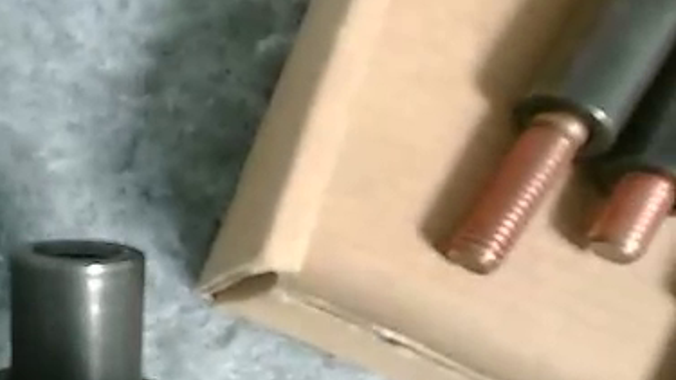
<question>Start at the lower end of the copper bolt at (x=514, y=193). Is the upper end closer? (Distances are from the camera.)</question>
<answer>Nope</answer>
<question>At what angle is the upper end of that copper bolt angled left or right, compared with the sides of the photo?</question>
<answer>33 deg right</answer>
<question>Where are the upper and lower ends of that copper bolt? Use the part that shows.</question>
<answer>(x=566, y=112) and (x=465, y=269)</answer>
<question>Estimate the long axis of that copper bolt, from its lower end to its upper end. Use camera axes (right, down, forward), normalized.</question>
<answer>[0.52, -0.79, 0.32]</answer>
